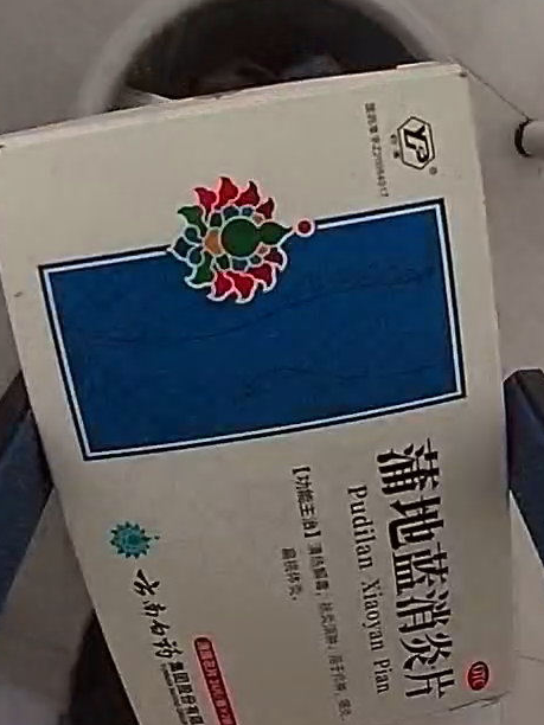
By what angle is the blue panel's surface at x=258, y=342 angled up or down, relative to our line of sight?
down by 20°
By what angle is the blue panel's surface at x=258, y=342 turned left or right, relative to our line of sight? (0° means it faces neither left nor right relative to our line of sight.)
right by 3°
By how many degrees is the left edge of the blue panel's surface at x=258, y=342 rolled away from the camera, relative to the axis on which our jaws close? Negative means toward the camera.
-3
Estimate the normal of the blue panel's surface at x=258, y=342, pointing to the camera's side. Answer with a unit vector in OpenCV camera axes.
x=0.06, y=0.36, z=-0.93
